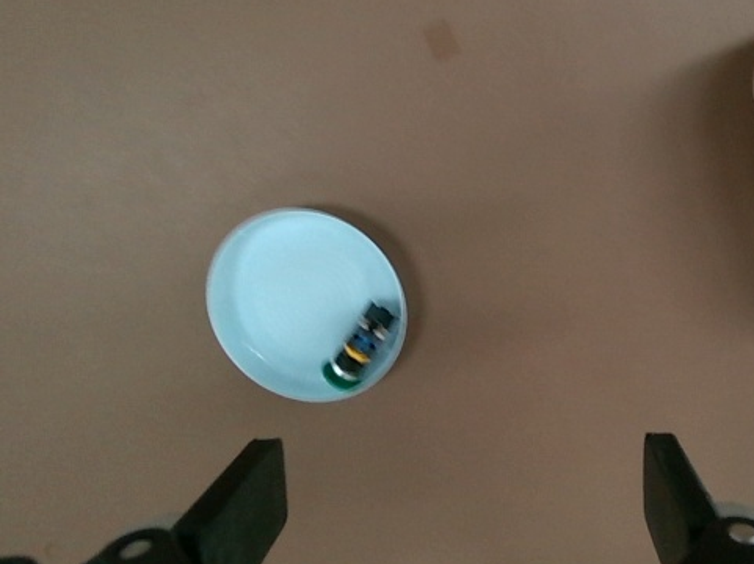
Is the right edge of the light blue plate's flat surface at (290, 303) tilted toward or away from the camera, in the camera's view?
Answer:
Toward.
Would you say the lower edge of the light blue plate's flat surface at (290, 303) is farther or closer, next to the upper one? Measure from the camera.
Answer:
Farther.
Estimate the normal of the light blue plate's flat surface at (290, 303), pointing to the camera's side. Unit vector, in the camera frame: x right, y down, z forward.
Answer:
(-0.26, 0.32, -0.91)
